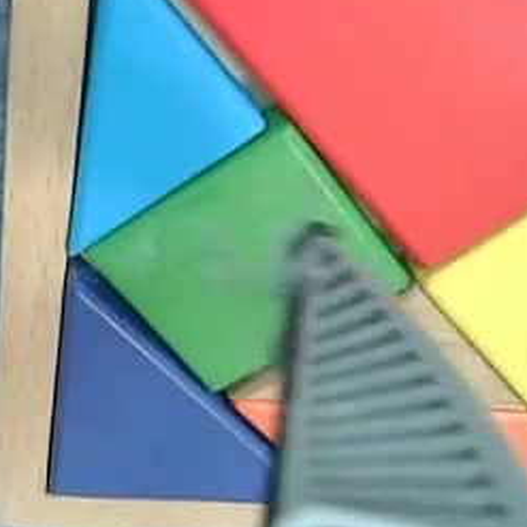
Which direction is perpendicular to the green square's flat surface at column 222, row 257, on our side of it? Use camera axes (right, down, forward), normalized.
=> x=0.18, y=0.58, z=-0.79
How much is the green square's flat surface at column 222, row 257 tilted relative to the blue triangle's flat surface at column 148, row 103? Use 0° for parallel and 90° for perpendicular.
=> 1 deg
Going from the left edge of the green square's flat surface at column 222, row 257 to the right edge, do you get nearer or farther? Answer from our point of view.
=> farther
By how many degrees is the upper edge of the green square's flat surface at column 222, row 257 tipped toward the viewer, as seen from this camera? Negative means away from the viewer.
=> 36
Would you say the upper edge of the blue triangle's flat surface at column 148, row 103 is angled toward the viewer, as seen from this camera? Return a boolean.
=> true
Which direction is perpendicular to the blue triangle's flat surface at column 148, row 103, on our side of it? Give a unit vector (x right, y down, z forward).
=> x=0.19, y=0.58, z=-0.79
